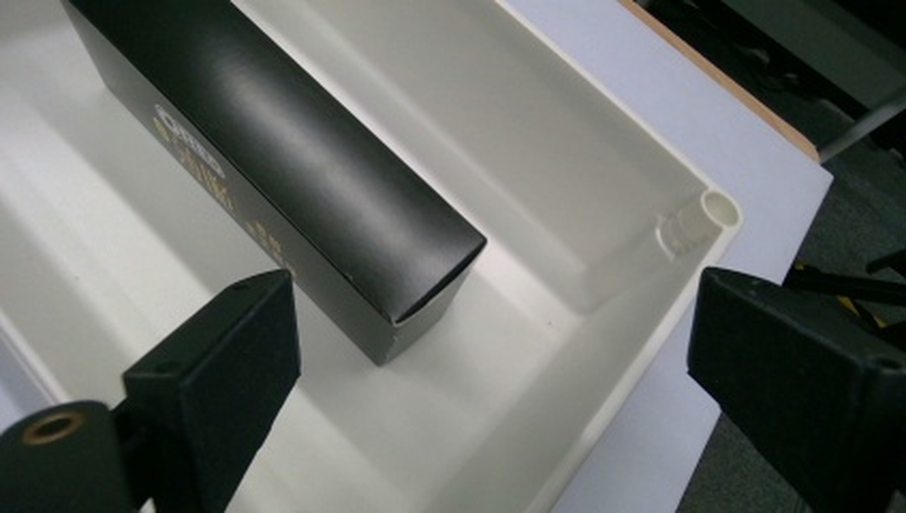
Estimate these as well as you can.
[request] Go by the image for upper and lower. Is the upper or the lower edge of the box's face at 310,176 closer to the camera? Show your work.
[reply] Normal (right, down, forward): x=0.24, y=-0.41, z=-0.88
Result: the lower edge
